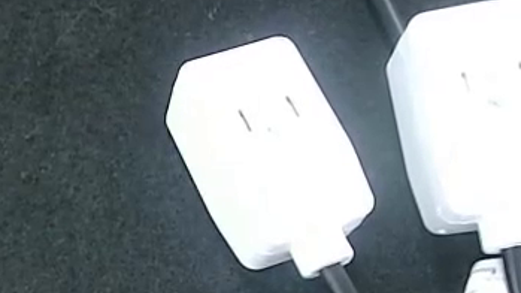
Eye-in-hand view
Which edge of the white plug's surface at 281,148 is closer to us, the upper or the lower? lower
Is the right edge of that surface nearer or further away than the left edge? further away
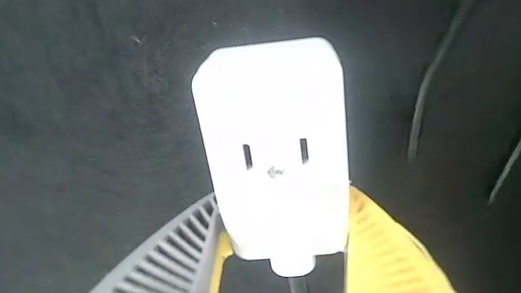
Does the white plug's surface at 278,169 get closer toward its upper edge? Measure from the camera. yes
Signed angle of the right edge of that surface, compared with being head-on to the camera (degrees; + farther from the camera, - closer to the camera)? -1
